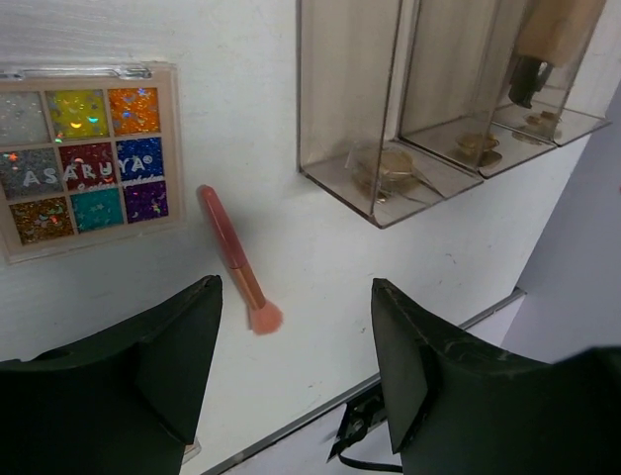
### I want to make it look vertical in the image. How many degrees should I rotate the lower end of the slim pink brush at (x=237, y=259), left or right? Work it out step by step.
Ends: lower (x=270, y=333); upper (x=203, y=185)
Result: turn it 24 degrees left

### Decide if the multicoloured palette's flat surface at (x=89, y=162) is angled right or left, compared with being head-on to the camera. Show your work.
Normal (right, down, forward): x=0.57, y=0.48, z=-0.67
Result: right

